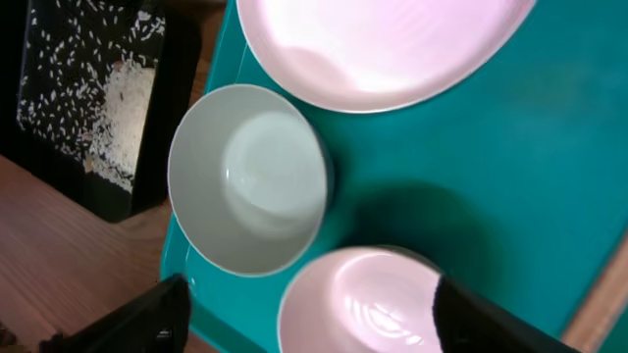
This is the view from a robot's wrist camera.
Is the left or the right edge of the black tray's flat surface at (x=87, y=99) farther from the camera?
the left edge

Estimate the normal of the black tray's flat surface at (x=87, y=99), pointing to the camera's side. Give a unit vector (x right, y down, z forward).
(-0.39, 0.08, -0.92)

